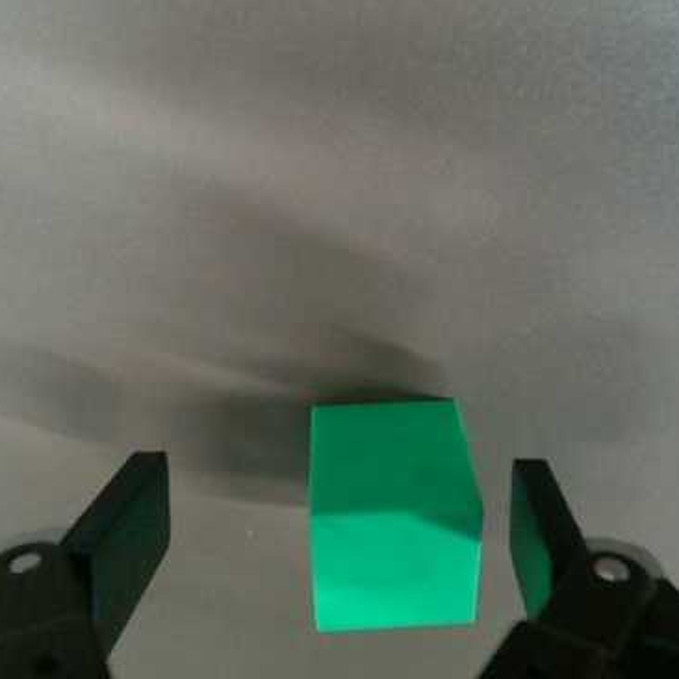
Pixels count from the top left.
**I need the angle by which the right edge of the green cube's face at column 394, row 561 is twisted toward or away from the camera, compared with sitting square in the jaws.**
1° away.

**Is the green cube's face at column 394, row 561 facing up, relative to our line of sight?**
Nope.

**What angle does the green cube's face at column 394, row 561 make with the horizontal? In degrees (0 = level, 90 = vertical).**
6°.

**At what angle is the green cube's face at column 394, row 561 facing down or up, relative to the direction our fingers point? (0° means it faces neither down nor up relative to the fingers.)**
15° down.

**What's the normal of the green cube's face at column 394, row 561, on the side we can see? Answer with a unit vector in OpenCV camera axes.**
(-0.03, 0.47, -0.88)

